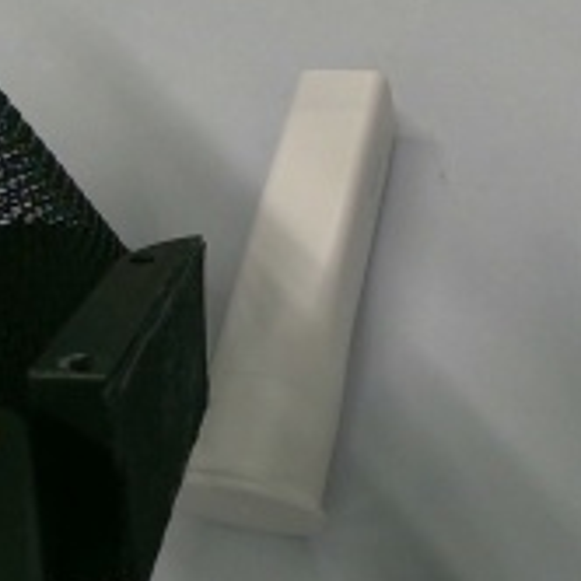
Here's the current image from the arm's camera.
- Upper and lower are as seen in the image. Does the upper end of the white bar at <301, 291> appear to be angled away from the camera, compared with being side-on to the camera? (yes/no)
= Yes
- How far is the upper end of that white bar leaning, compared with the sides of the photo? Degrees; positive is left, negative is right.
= -13
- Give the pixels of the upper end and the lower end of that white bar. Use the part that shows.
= <354, 65> and <246, 529>
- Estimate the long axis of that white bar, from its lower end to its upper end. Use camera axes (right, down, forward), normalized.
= (0.21, -0.87, 0.44)
